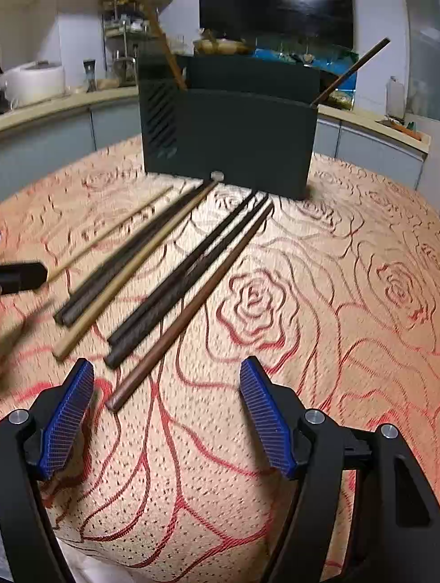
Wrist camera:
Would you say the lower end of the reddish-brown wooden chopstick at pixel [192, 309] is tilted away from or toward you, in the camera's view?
toward me

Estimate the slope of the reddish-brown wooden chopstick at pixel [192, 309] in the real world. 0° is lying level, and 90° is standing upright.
1°

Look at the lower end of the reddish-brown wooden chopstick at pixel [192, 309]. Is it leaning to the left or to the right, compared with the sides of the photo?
to the left

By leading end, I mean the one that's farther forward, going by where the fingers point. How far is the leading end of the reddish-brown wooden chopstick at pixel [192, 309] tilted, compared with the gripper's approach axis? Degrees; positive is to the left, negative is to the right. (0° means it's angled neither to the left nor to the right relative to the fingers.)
-37

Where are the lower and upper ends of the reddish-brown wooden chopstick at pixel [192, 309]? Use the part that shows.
[109, 409] and [271, 205]

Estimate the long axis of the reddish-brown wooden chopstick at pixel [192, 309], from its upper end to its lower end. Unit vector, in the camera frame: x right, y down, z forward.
[-0.42, 0.58, -0.70]

